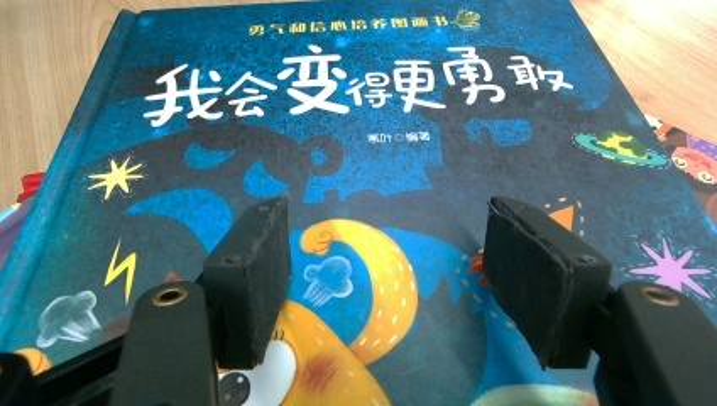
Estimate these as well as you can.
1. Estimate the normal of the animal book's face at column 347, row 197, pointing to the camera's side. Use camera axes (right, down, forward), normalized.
[-0.01, -0.51, -0.86]
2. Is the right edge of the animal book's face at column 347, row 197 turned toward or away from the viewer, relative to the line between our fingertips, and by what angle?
Toward by 1 degree.
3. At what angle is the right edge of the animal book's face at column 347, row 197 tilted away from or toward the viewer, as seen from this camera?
Toward by 2 degrees.
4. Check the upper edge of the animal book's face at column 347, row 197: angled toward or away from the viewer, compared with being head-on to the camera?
Away.
